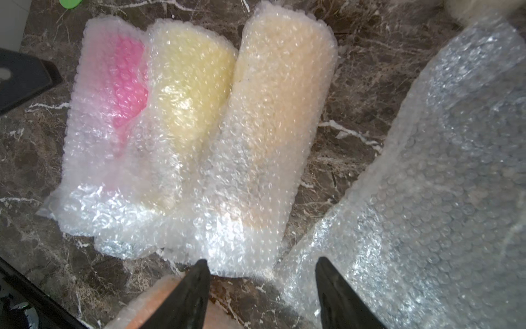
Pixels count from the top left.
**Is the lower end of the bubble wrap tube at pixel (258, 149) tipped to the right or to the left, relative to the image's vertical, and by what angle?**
left by 17 deg

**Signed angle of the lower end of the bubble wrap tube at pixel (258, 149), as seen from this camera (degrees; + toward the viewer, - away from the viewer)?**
-1

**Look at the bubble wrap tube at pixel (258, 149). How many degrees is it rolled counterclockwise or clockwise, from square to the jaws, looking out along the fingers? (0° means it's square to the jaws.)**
CW by 19 deg

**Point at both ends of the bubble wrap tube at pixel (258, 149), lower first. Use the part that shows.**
(221, 275) and (299, 11)

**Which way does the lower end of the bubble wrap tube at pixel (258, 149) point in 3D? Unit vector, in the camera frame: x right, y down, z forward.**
x=-0.31, y=0.95, z=0.07

